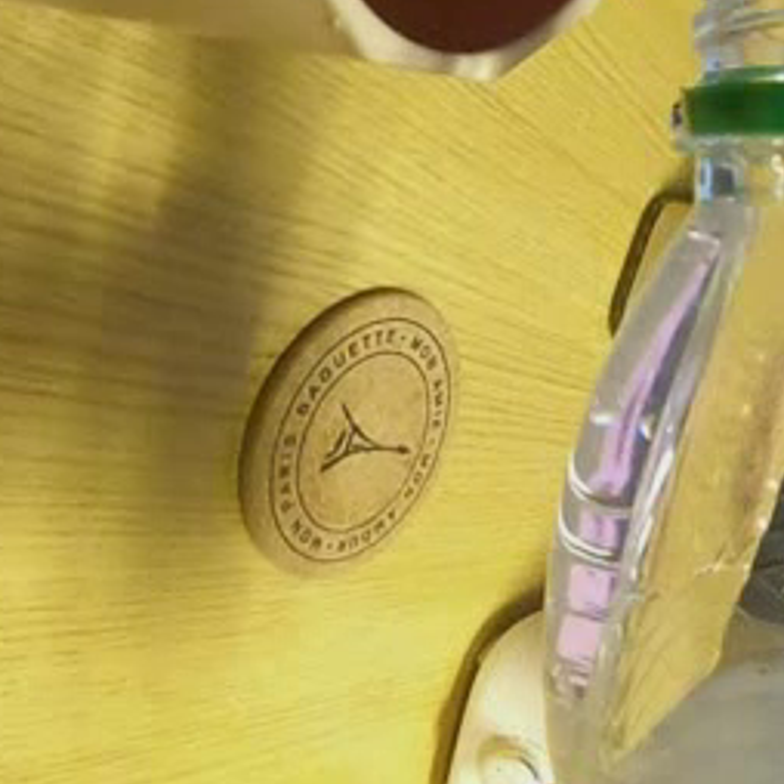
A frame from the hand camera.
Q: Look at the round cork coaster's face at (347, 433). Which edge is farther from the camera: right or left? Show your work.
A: Normal (right, down, forward): (0.76, 0.10, -0.65)
Result: The right edge.
